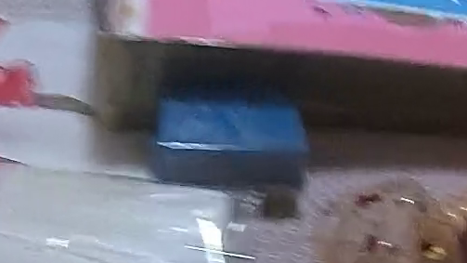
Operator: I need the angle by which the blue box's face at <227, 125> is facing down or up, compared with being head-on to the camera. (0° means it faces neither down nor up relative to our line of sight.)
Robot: 44° up
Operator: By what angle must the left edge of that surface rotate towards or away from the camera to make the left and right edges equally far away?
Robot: Turn it 7° away from the camera
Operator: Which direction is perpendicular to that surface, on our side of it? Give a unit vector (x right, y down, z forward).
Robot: (0.09, -0.69, -0.72)
